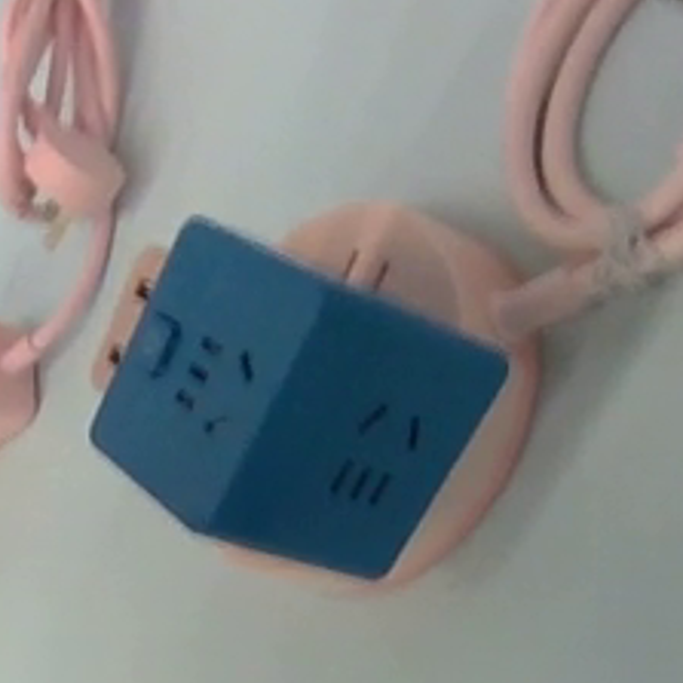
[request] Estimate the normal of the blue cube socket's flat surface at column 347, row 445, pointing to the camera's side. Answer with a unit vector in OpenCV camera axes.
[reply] [0.61, 0.33, -0.72]
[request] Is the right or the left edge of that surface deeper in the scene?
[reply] Right
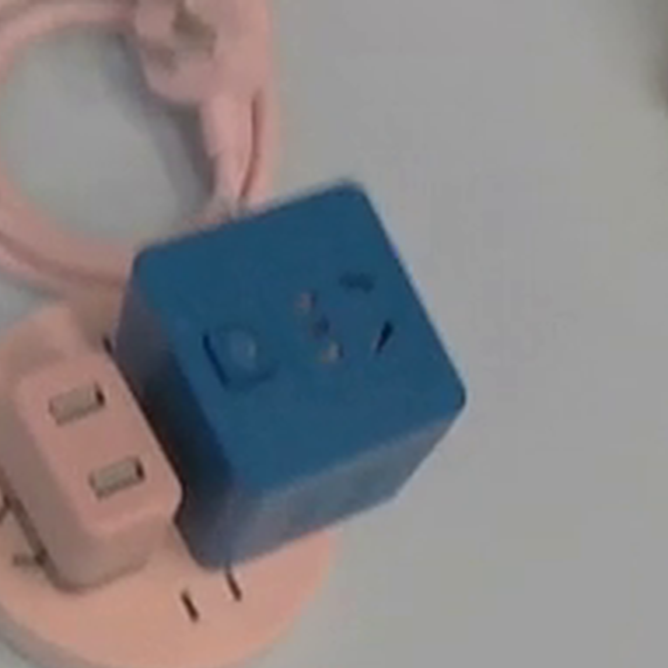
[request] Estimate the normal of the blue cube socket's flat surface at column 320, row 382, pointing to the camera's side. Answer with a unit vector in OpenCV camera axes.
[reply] [0.25, -0.44, -0.86]
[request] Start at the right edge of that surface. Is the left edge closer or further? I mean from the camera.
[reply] Closer
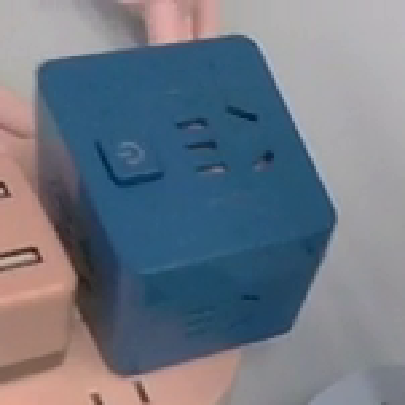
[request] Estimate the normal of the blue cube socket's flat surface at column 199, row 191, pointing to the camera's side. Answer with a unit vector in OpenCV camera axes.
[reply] [0.15, -0.53, -0.83]
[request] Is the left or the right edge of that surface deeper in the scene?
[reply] Right
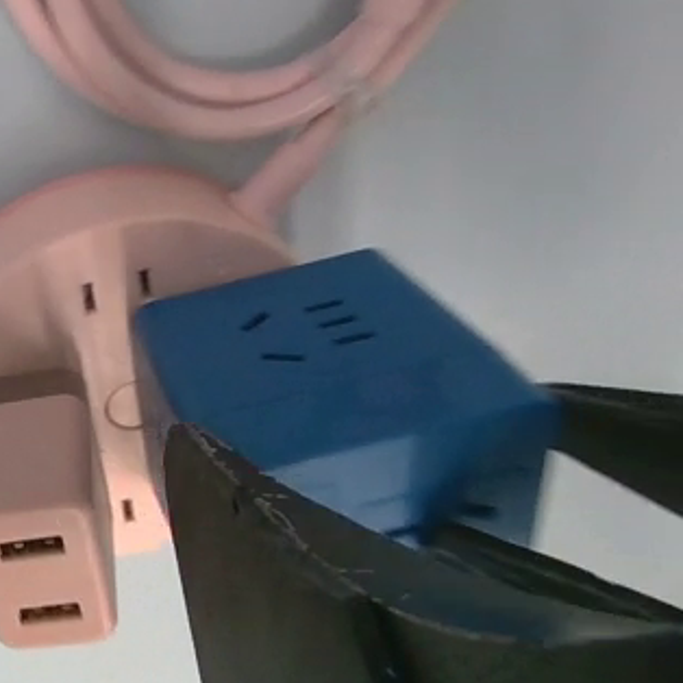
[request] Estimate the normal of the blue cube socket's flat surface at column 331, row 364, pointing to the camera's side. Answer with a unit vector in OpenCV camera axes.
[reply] [0.04, -0.79, -0.61]
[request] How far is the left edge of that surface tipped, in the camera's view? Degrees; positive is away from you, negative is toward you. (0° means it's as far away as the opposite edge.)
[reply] -4
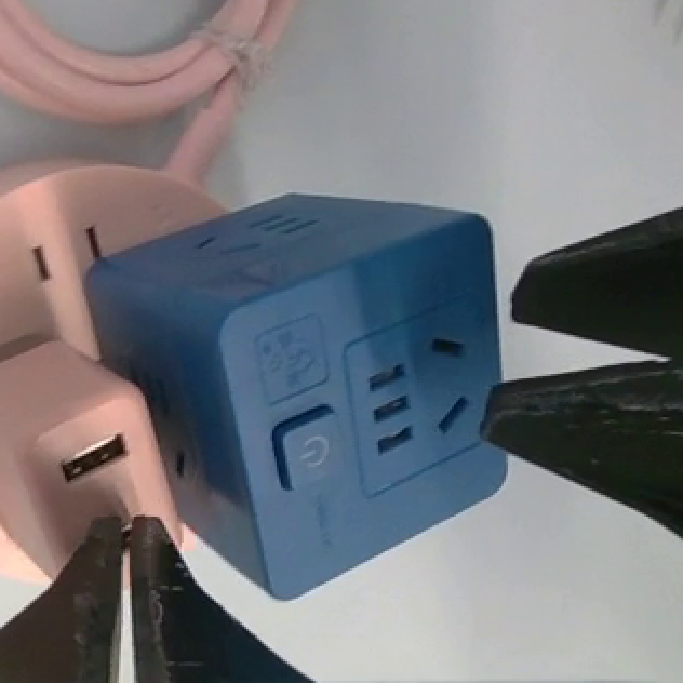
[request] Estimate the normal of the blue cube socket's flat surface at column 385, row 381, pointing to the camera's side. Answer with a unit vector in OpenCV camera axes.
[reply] [0.61, 0.17, -0.77]
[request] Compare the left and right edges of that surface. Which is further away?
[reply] Right
